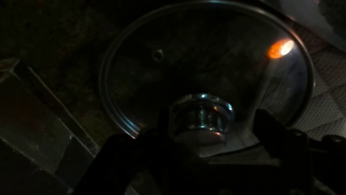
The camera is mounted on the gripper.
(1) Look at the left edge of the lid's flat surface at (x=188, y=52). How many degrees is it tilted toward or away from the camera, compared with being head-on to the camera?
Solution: Away by 2 degrees
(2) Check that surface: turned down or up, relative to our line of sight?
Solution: Down
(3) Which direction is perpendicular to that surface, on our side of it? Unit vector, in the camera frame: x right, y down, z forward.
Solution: (-0.09, 0.68, -0.73)
